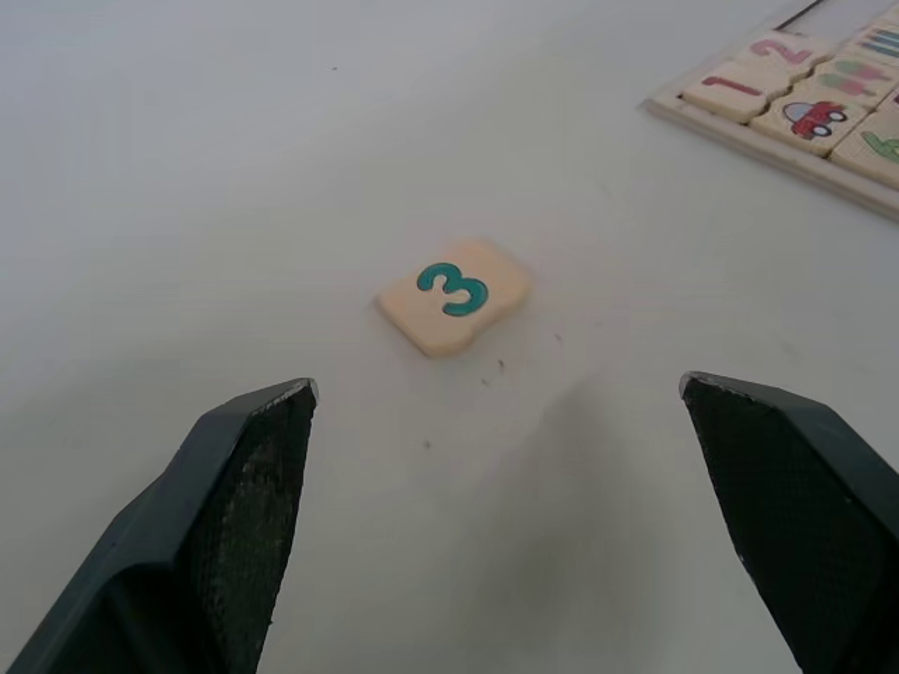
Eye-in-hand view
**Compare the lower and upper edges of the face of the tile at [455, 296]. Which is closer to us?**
the lower edge

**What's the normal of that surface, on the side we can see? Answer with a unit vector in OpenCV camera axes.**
[-0.04, -0.61, -0.79]

